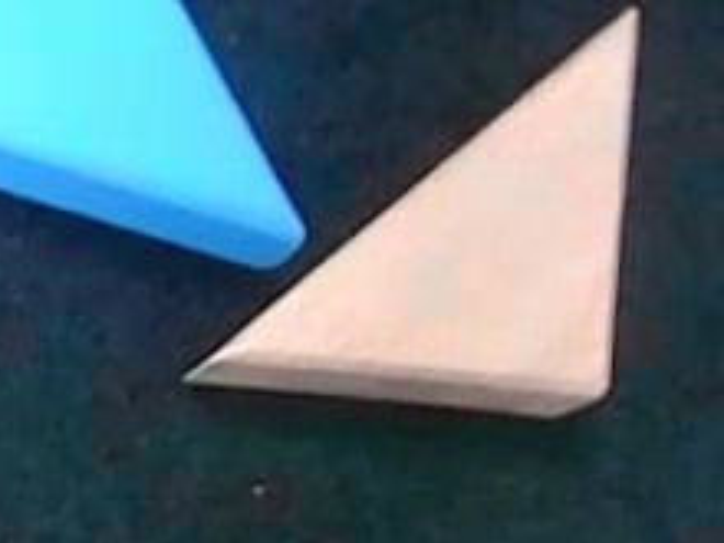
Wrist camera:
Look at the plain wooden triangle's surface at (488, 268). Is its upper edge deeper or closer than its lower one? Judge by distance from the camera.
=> Deeper.
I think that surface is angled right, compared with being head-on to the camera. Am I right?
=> Yes.
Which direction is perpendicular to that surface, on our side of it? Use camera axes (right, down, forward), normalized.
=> [0.41, -0.28, -0.87]
